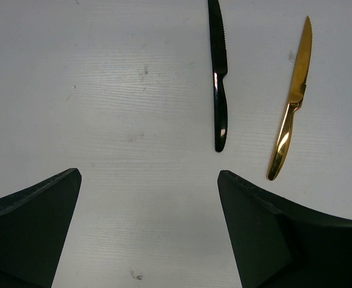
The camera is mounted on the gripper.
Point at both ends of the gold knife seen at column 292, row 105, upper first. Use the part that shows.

column 314, row 16 and column 272, row 180

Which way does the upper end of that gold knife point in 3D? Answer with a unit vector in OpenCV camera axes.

x=0.23, y=-0.97, z=0.00

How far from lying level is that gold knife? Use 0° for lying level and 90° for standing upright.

0 deg

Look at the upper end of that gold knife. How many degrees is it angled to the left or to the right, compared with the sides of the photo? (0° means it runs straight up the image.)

To the right by 14 deg

